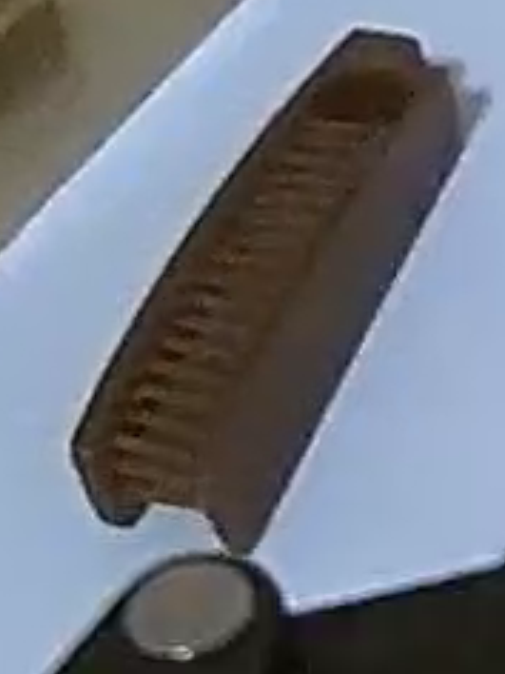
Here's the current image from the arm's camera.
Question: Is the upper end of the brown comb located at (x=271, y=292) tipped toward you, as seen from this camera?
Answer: No.

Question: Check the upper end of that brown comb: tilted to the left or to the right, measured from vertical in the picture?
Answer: To the right.

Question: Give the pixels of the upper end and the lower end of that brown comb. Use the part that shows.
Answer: (x=420, y=47) and (x=133, y=540)

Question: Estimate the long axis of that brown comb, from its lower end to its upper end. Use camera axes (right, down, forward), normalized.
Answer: [0.43, -0.68, 0.59]

